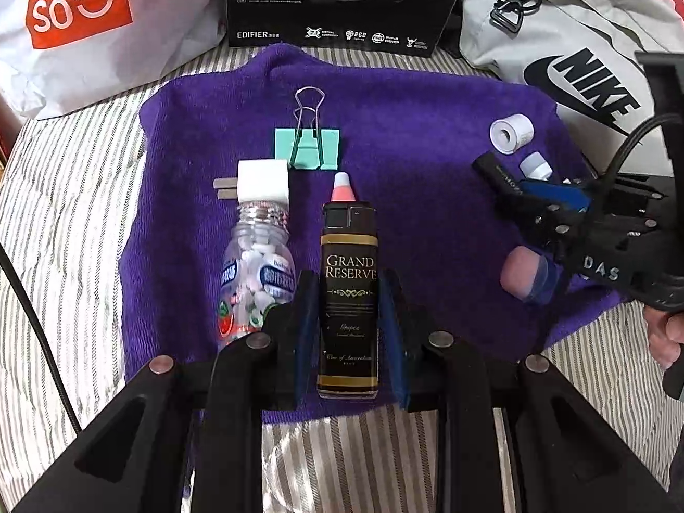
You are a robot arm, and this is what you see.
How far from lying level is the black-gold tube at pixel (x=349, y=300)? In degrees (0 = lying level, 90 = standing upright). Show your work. Ends: lower (x=349, y=398); upper (x=348, y=202)
Axis, upper to lower (right, down, forward): (0.00, 0.97, -0.24)
Up: (0.13, -0.30, -0.94)
Result: 4°.
